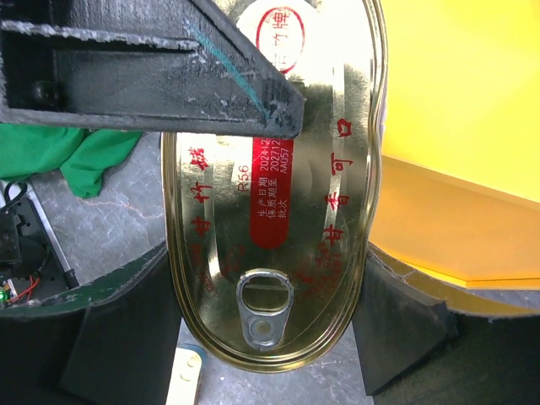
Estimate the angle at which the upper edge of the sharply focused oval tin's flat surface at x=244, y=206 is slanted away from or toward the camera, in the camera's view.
Toward by 12°
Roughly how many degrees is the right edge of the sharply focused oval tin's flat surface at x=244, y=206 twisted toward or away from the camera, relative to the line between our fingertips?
Toward by 1°
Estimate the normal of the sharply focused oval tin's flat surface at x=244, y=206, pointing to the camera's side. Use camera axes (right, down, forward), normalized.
[0.00, 0.19, -0.98]
